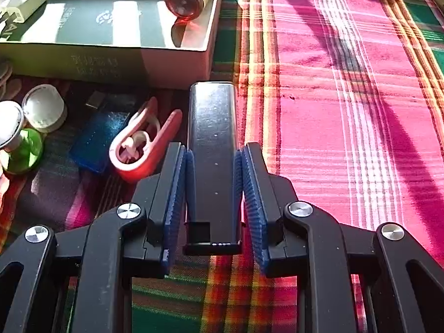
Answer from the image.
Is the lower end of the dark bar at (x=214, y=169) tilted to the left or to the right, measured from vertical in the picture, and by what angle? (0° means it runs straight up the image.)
1 degree to the right
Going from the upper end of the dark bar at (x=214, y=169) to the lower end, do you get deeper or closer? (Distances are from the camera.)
Closer
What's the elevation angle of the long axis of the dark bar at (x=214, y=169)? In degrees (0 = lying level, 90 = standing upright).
3 degrees
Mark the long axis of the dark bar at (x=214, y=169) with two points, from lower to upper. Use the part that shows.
(x=216, y=255) and (x=212, y=82)
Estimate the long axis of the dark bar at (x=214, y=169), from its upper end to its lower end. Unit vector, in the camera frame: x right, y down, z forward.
(0.03, 0.92, -0.38)
